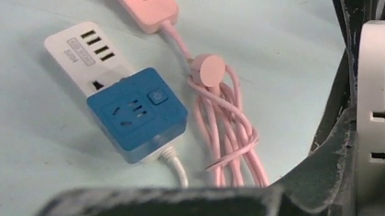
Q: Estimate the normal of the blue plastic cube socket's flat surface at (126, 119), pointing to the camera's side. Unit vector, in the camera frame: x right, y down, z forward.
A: [0.03, -0.28, -0.96]
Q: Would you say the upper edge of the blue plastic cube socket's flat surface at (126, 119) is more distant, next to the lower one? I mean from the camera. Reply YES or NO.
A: YES
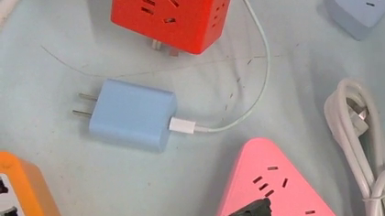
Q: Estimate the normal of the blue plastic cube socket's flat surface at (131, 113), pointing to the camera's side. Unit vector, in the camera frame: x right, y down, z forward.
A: [-0.06, -0.35, -0.94]
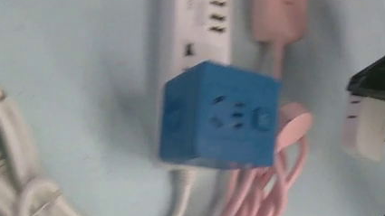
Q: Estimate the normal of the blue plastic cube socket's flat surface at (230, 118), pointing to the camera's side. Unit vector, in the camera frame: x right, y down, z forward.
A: [0.42, -0.18, -0.89]
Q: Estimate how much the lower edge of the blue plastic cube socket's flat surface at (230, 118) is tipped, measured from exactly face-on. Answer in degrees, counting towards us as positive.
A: 10
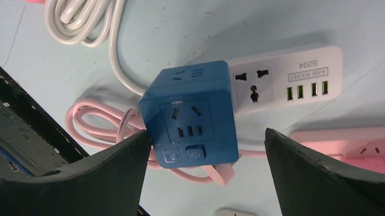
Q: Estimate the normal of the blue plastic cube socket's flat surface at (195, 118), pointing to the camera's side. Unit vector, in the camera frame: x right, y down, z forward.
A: [-0.12, 0.40, -0.91]
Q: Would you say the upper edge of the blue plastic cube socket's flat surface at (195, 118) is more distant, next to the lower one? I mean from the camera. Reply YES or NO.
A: NO
